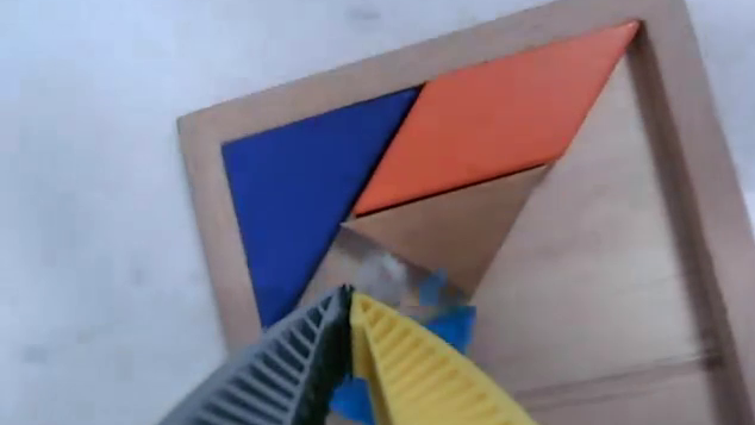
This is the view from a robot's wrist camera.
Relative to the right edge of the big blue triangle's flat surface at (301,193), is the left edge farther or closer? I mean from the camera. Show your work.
Normal (right, down, forward): (-0.14, -0.04, -0.99)
Result: farther
